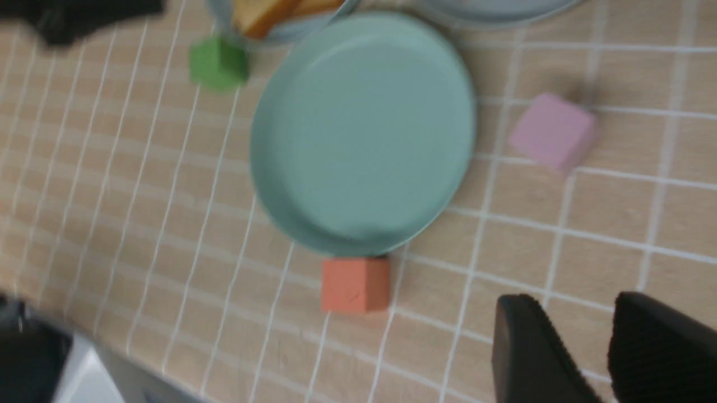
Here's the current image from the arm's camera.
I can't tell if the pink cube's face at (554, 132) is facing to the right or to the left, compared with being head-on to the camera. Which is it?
to the left
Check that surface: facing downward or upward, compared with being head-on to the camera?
upward
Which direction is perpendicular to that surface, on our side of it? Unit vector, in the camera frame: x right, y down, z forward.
x=-0.48, y=-0.16, z=-0.86
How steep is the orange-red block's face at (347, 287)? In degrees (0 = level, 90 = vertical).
2°
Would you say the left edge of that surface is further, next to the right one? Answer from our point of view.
yes
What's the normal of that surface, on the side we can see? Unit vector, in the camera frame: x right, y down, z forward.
x=-0.46, y=-0.13, z=-0.88
